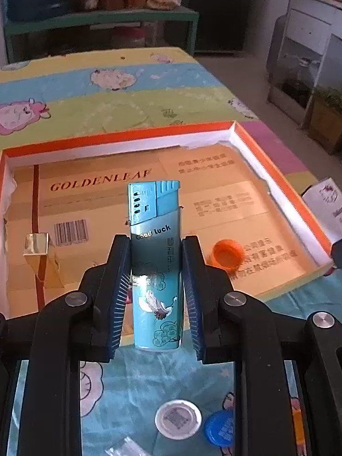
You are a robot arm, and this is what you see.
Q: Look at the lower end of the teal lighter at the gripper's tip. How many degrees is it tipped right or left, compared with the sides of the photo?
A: Right by 3°.
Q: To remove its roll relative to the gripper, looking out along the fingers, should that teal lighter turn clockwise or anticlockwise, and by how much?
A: Turn it clockwise by 3°.
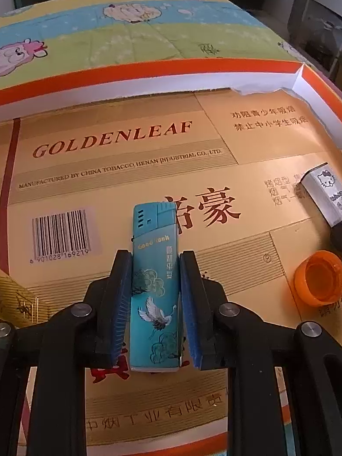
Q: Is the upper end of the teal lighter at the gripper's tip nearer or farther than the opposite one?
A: Farther.
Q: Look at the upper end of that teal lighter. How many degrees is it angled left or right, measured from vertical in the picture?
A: 0°.
